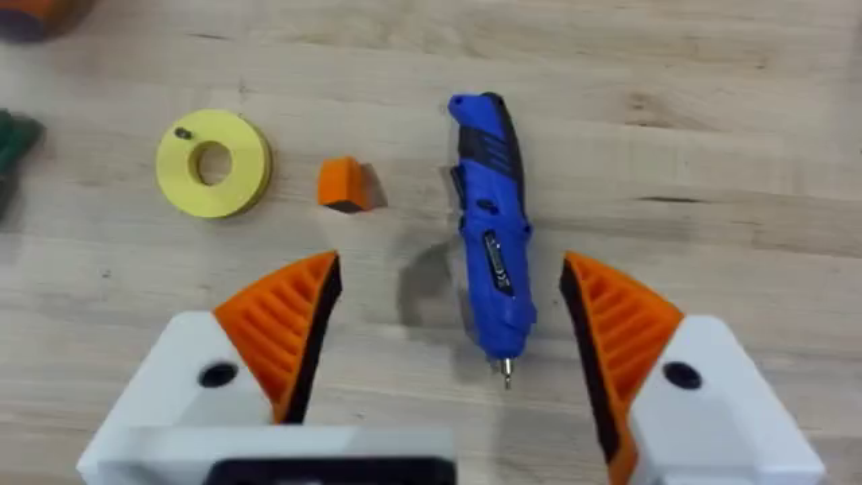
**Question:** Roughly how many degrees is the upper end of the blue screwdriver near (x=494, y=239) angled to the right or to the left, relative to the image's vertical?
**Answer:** Left by 4°.

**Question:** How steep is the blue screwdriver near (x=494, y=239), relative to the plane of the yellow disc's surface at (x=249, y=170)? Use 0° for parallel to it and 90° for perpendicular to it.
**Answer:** 2°.

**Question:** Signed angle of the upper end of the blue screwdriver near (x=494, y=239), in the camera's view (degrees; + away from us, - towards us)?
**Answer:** 3

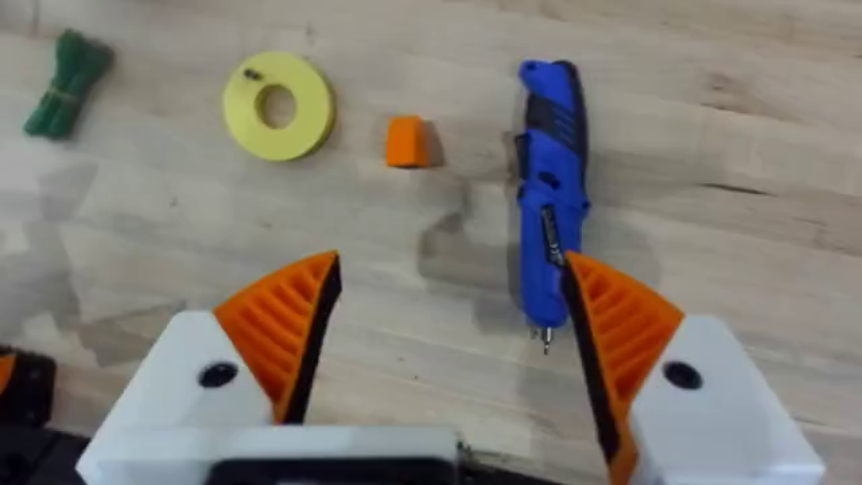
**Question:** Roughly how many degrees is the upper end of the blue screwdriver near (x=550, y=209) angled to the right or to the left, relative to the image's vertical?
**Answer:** Right by 3°.

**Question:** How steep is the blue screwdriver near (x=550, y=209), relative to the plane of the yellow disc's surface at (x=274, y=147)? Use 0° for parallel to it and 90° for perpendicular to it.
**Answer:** 2°.

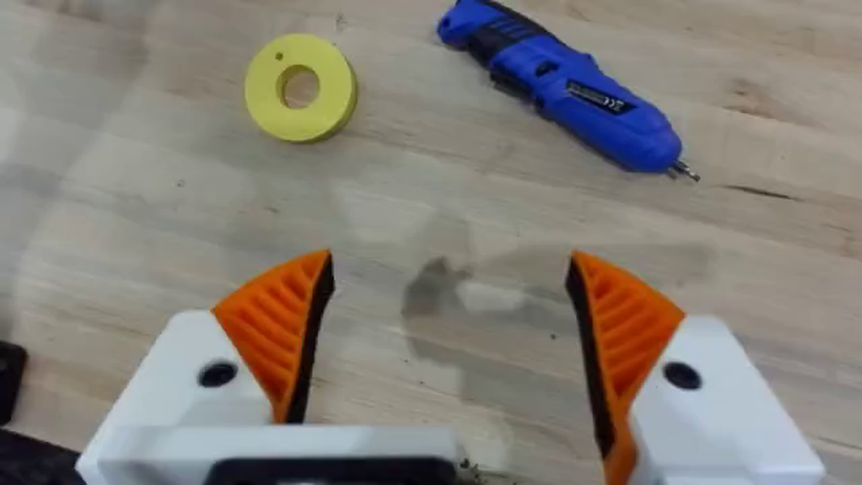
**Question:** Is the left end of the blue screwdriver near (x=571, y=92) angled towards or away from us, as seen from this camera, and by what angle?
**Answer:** Away by 4°.

